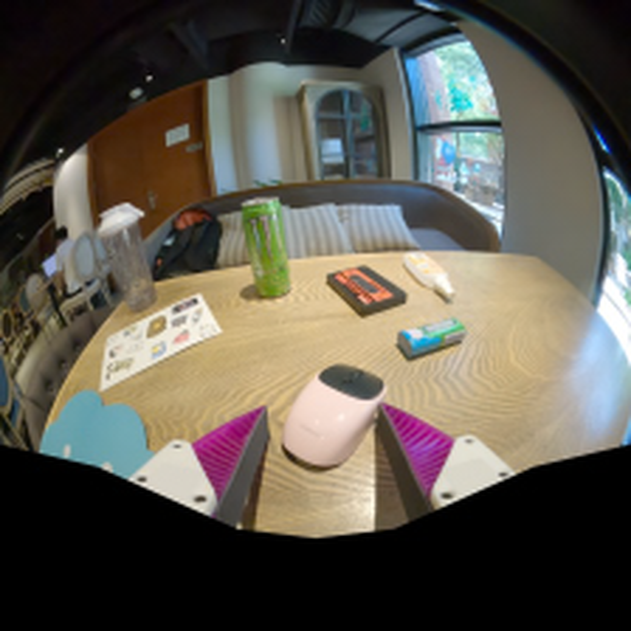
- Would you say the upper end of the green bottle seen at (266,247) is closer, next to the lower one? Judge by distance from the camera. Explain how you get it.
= Ends: upper (259,198); lower (275,296)
Axis, lower to upper (right, down, forward): [-0.08, -0.83, -0.55]
Result: Yes
